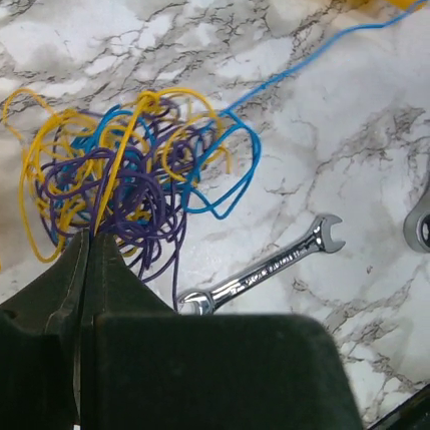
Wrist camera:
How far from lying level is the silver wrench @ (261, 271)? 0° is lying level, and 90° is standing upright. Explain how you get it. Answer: Ends: left (184, 314); right (345, 225)
Axis, right to left (right, down, forward): [-0.79, 0.40, -0.47]
Up: [0.53, -0.05, -0.85]
Result: 2°
